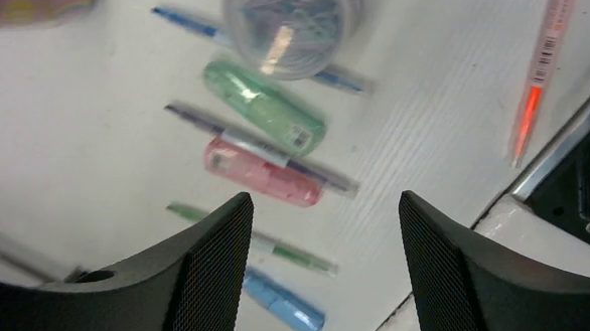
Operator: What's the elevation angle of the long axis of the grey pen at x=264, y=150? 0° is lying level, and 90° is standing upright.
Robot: 0 degrees
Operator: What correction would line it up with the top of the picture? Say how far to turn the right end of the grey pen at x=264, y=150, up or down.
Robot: Turn it 25 degrees up
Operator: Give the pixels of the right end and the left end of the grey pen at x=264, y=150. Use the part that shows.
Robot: x=356, y=192 and x=166, y=104
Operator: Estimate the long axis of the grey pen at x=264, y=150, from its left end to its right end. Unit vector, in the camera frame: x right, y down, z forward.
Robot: (0.90, 0.42, -0.07)
